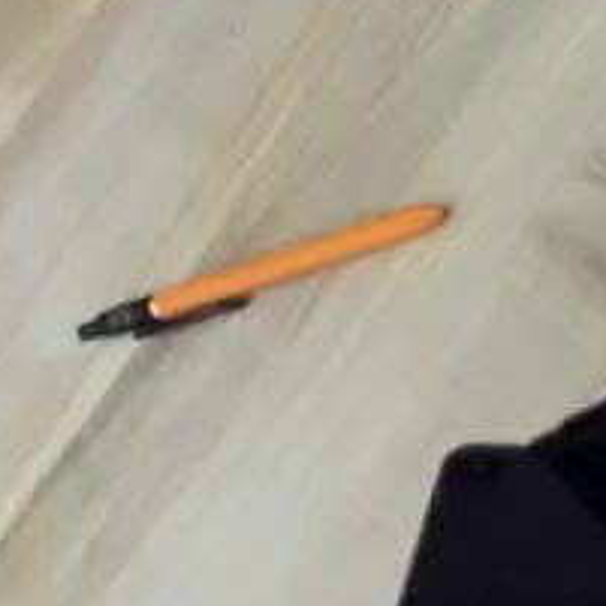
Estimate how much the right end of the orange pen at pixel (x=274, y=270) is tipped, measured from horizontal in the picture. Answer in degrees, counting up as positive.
20
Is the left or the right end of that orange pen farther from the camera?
The left end
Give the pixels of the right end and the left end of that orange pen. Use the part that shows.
(x=445, y=208) and (x=81, y=340)
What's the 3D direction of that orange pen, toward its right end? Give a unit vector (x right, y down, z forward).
[0.82, -0.32, -0.48]
